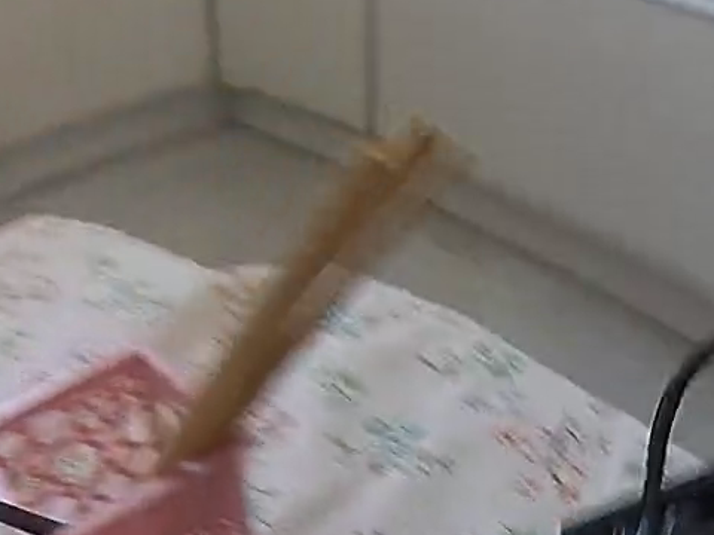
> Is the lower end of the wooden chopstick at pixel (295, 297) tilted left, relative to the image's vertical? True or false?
true
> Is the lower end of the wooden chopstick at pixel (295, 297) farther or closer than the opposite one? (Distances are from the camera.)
farther
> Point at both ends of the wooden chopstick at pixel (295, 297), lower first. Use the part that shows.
(168, 475) and (431, 127)
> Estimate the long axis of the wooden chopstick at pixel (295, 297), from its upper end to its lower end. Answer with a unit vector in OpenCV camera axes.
x=-0.55, y=0.69, z=0.47
